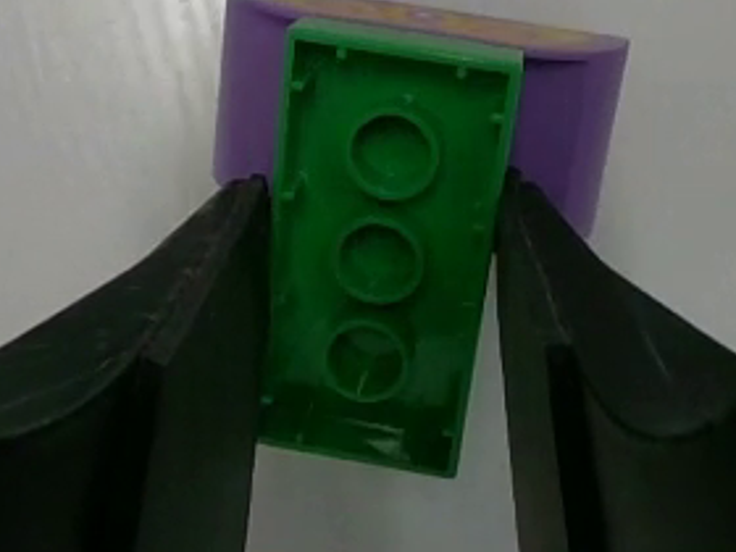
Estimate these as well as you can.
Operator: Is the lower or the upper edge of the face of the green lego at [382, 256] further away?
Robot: the lower edge
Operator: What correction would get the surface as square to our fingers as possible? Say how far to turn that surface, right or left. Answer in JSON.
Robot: {"turn": "right", "degrees": 8}
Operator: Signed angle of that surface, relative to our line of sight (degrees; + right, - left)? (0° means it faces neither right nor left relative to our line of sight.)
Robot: -9
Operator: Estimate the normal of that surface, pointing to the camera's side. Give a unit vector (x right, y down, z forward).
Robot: [-0.16, 0.39, -0.91]
